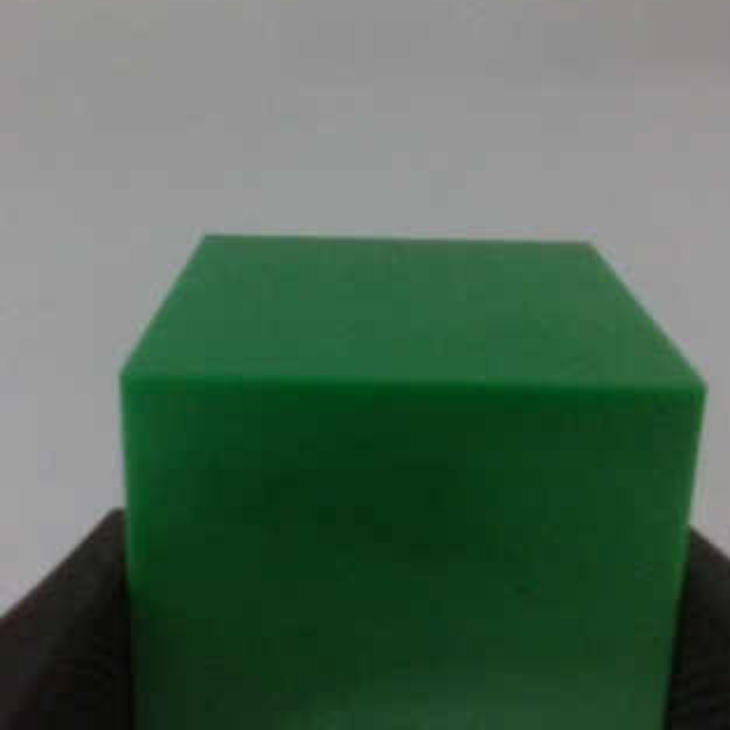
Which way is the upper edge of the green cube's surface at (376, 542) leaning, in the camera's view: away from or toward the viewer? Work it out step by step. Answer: Normal (right, down, forward): x=0.03, y=0.28, z=-0.96
Result: toward the viewer
